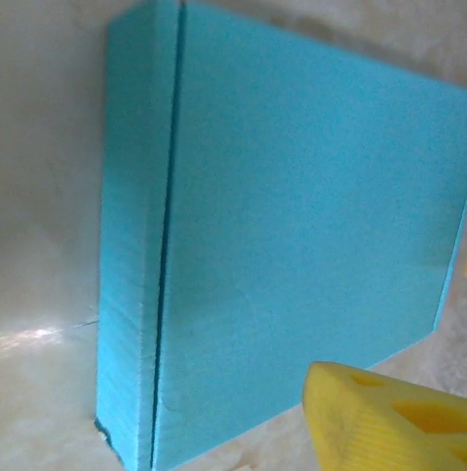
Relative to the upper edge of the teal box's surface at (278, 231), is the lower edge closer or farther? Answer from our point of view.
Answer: Farther
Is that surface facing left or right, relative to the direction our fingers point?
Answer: Right
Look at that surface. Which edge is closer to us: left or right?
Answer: Left
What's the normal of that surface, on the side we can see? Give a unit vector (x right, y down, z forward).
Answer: x=0.72, y=0.23, z=-0.66
